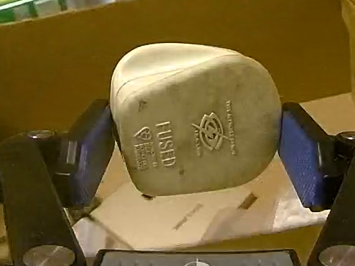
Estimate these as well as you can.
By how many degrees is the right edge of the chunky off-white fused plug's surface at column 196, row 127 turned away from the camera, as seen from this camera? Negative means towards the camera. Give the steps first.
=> Normal (right, down, forward): [0.09, 0.36, -0.93]
Result: 8
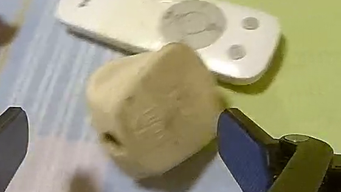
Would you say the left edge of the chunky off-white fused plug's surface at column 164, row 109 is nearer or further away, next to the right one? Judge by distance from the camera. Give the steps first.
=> Normal (right, down, forward): [0.55, 0.19, -0.81]
Result: Nearer
